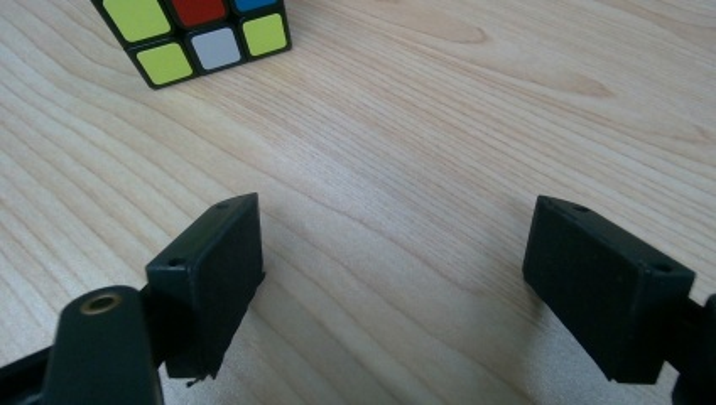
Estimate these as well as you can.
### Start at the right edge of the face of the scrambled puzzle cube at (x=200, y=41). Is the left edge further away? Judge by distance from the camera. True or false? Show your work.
Normal (right, down, forward): [0.39, 0.82, -0.43]
Result: False

